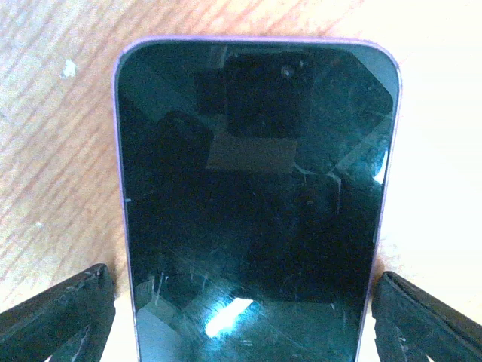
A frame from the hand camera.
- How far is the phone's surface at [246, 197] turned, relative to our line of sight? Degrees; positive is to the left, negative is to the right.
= 0
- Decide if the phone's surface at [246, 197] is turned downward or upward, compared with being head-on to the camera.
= downward
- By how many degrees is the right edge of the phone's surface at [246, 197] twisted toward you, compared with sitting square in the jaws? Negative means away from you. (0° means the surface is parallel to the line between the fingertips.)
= 0
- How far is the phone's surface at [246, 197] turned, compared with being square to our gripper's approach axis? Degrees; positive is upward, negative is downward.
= 13
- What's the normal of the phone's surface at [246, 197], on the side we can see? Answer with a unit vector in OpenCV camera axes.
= x=-0.02, y=0.26, z=-0.96
